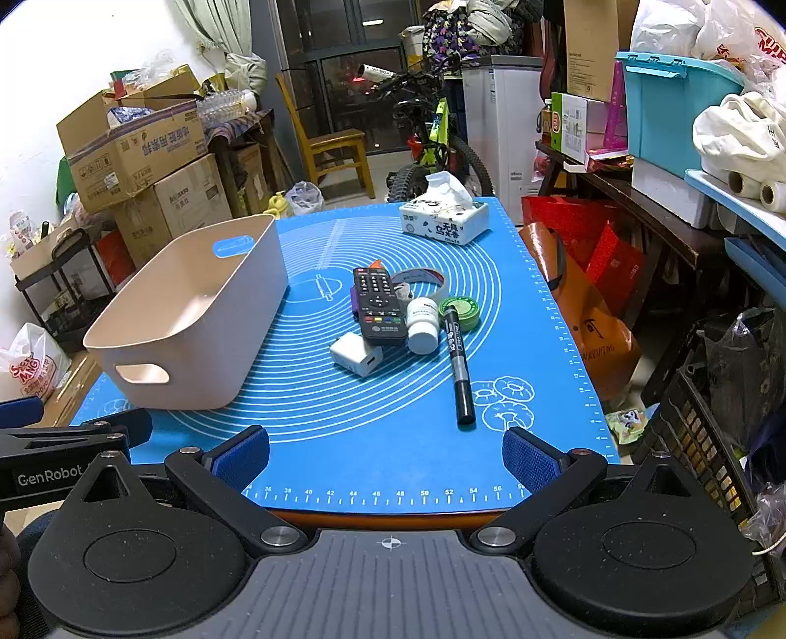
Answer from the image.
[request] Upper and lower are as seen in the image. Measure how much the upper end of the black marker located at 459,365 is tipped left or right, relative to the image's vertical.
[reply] Left by 9 degrees.
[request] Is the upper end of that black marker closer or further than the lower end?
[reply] Further.
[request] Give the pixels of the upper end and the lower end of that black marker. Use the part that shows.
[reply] 448,306 and 468,425
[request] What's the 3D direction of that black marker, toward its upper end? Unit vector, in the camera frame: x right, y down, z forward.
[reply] (-0.03, -0.73, 0.68)
